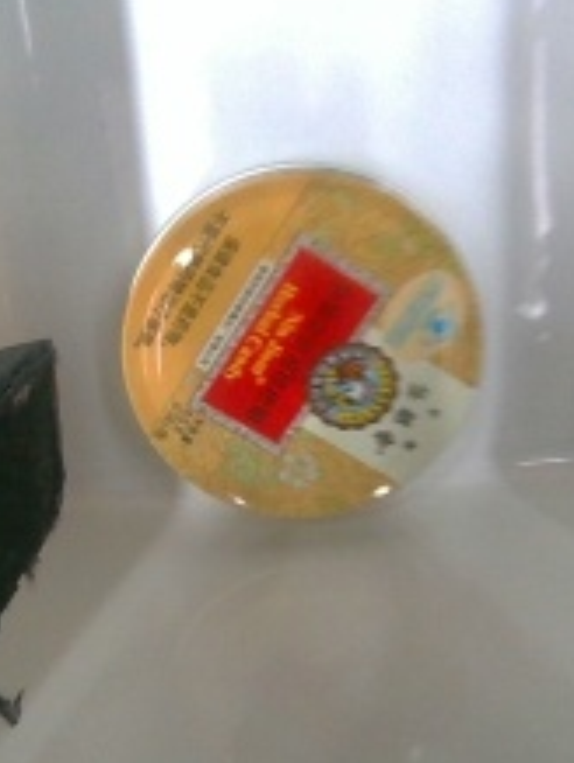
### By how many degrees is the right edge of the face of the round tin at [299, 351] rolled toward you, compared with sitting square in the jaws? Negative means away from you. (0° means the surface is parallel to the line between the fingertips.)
-1

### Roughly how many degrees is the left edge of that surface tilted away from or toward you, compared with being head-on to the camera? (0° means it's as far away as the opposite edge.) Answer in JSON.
{"direction": "toward", "degrees": 2}

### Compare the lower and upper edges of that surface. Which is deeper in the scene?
the lower edge

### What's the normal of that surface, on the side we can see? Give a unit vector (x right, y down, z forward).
(0.02, 0.34, -0.94)

